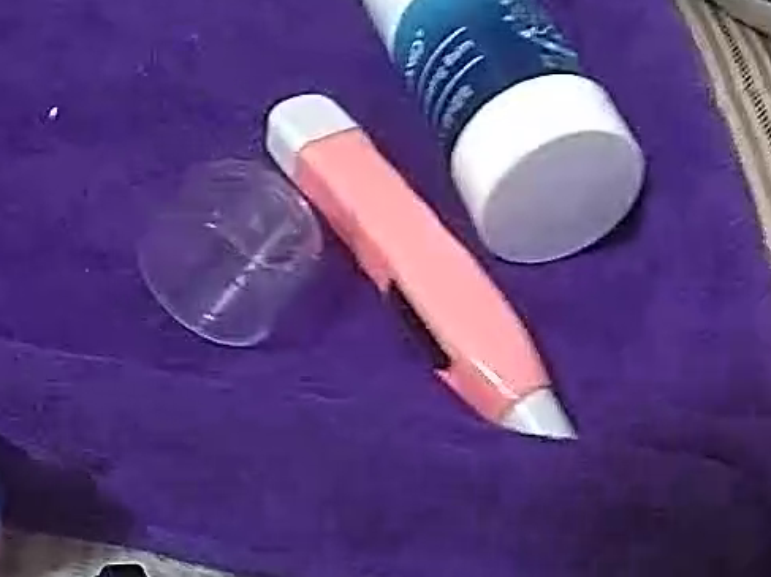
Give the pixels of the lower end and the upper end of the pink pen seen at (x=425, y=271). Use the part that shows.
(x=555, y=446) and (x=282, y=104)
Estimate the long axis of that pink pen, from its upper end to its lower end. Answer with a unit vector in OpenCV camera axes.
[0.56, 0.71, -0.43]
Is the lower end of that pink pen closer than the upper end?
Yes.
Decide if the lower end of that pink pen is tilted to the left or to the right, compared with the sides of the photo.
Right.
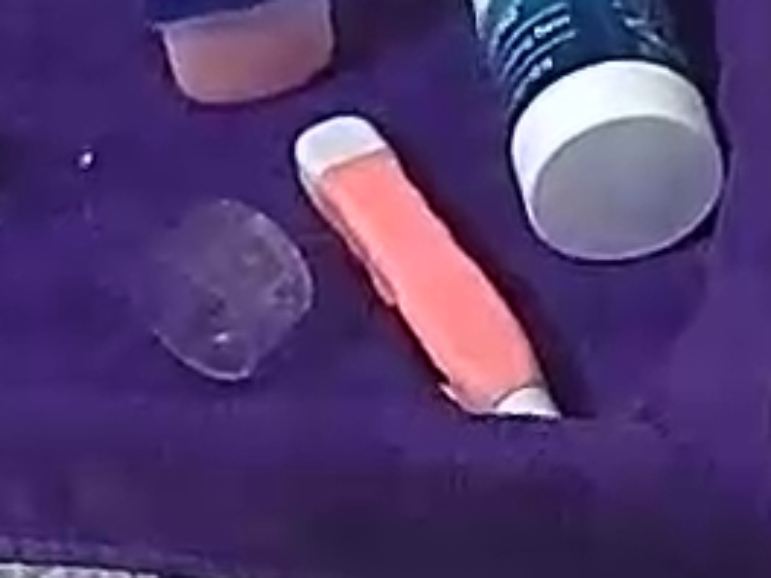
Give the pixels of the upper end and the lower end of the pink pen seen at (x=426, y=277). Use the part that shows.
(x=315, y=124) and (x=537, y=430)
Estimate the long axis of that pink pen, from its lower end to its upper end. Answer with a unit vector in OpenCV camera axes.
[-0.44, -0.63, 0.64]
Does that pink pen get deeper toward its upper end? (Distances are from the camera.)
Yes.
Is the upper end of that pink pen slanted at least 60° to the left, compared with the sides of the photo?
No.
